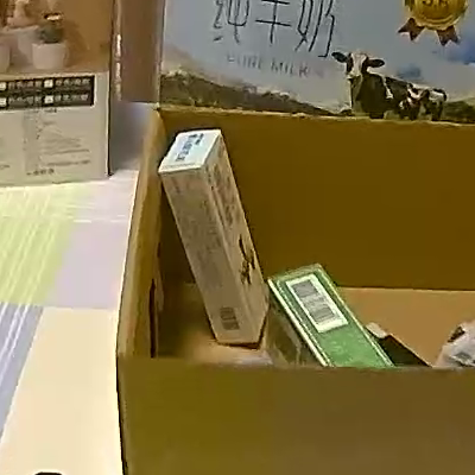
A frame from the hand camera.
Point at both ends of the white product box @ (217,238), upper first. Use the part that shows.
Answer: (185,132) and (250,344)
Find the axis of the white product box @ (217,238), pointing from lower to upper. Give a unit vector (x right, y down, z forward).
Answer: (-0.24, -0.82, -0.52)
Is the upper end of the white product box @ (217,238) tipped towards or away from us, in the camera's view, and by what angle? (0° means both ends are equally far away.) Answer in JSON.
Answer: {"direction": "towards", "degrees": 32}
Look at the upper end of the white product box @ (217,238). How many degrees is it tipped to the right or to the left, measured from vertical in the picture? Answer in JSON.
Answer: {"direction": "left", "degrees": 17}
